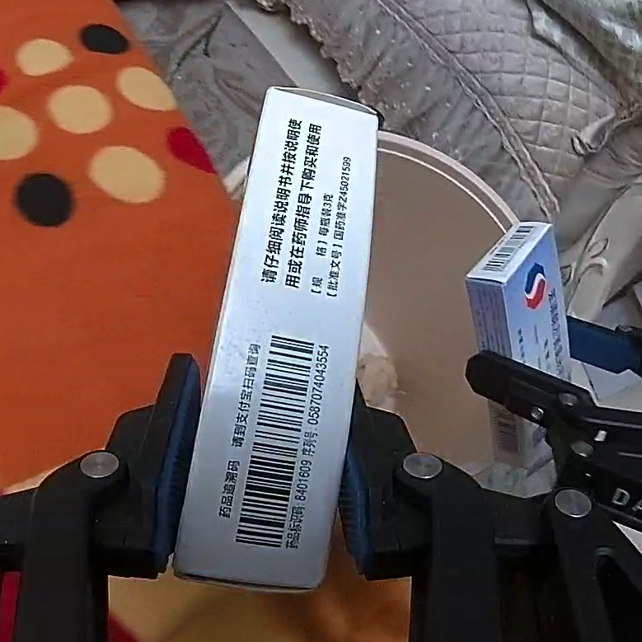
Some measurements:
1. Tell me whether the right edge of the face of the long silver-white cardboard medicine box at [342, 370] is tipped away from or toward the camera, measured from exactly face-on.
Away from the camera.
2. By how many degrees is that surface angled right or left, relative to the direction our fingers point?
7° right.
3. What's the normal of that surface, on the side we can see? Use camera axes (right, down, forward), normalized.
x=0.22, y=-0.21, z=-0.95
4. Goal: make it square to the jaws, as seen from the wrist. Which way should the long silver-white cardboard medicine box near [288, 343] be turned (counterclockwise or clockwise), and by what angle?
Turn it 13° counterclockwise.
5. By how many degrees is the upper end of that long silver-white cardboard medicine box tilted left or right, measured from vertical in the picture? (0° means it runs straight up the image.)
10° right.
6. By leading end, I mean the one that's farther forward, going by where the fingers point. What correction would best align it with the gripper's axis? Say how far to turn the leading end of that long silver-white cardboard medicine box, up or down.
Turn it 54° down.
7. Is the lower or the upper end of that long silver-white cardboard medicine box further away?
The upper end.
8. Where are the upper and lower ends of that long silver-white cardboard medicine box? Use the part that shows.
[327, 93] and [241, 590]
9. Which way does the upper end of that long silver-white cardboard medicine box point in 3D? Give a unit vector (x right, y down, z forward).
x=0.14, y=-0.96, z=0.24
